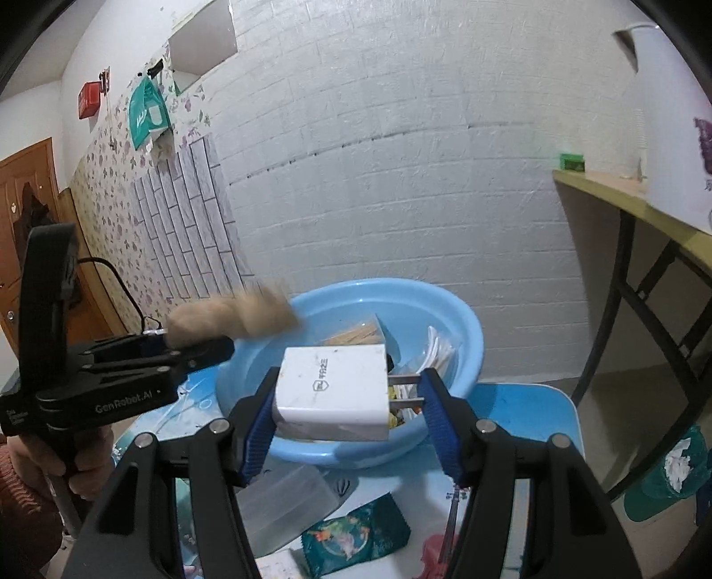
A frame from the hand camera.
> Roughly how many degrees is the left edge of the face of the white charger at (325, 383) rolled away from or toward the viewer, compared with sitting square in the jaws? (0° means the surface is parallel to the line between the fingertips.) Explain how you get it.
Normal (right, down, forward): [-0.04, -0.78, -0.63]
Line between the fingertips: [1.00, 0.00, 0.01]
Result: 3° away
